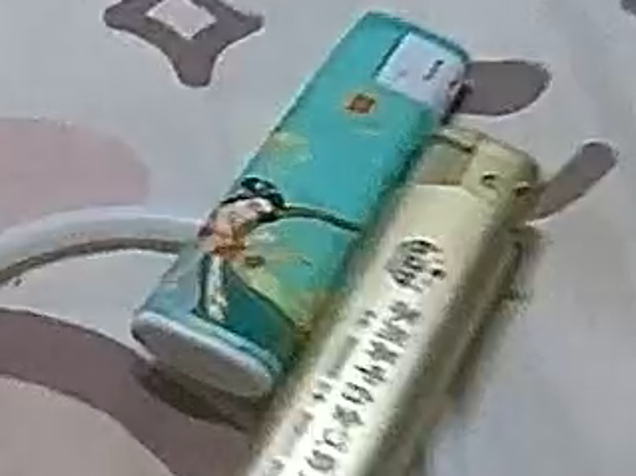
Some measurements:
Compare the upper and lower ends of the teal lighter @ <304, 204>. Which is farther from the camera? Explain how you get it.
Ends: upper <428, 26>; lower <179, 383>
Axis, lower to upper (right, down, forward): (0.42, -0.63, 0.65)
Result: the upper end
